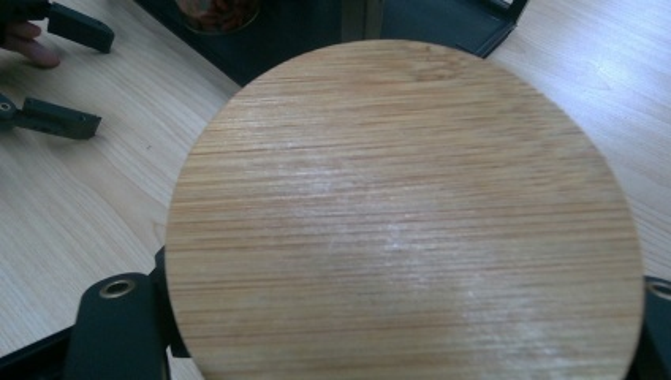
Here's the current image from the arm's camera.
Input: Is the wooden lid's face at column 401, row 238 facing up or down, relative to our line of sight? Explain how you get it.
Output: Normal (right, down, forward): [-0.03, -0.33, -0.94]
Result: Up.
